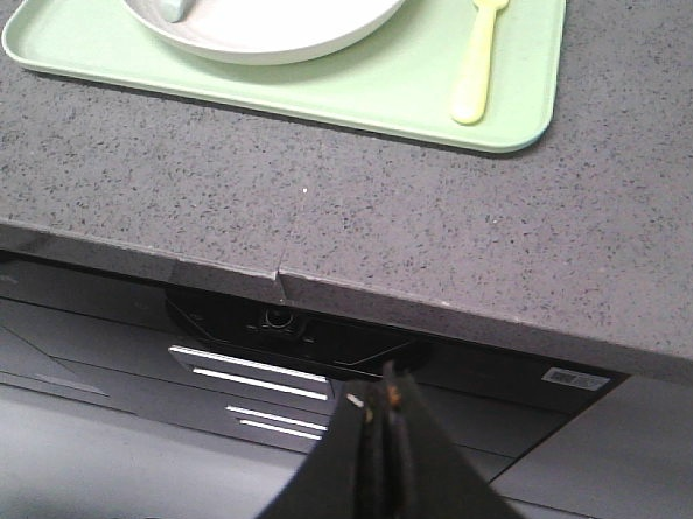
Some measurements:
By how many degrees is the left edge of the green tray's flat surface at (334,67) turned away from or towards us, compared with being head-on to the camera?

5° away from us

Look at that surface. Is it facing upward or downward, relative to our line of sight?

upward

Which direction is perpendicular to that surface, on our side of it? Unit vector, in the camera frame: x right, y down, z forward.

x=-0.05, y=-0.47, z=-0.88

